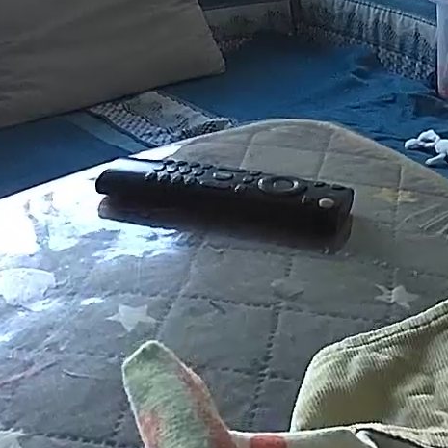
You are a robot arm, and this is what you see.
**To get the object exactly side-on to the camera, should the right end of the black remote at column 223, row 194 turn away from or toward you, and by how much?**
turn it 22° away from me

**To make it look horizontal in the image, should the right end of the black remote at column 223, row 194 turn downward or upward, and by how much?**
turn it 9° upward

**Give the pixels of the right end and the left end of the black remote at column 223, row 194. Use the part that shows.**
column 350, row 216 and column 95, row 177

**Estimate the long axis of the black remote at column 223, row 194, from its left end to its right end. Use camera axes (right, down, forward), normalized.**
[0.92, 0.17, -0.35]

